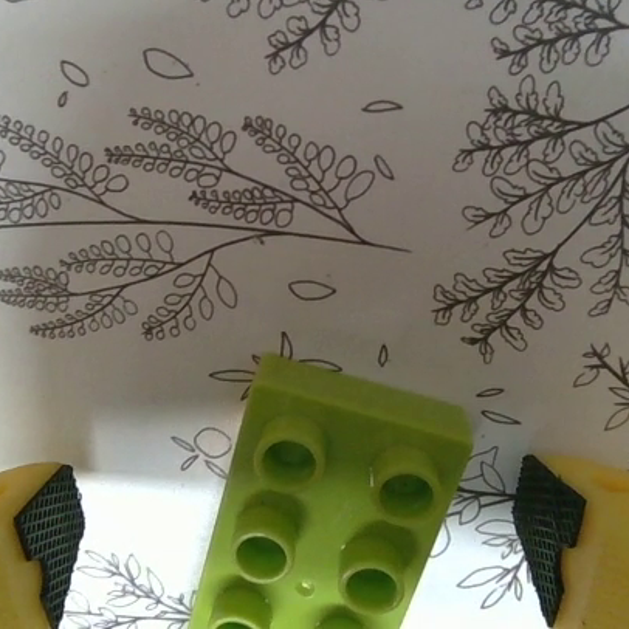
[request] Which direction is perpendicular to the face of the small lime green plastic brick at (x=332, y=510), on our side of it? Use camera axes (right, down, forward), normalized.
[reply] [-0.09, 0.35, -0.93]
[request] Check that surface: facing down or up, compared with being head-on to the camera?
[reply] Down
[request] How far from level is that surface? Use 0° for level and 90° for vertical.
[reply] 1 degree
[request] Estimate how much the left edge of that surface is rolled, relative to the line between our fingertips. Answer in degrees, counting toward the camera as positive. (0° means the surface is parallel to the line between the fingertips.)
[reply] -7
